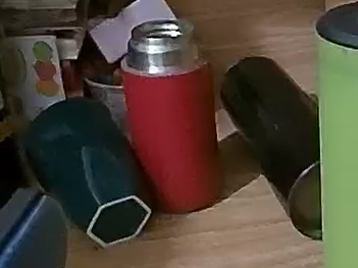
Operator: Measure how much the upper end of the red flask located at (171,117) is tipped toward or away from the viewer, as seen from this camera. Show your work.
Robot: Ends: upper (153,20); lower (192,212)
Axis, lower to upper (right, down, forward): x=-0.18, y=-0.91, z=-0.37
Result: toward the viewer by 21 degrees
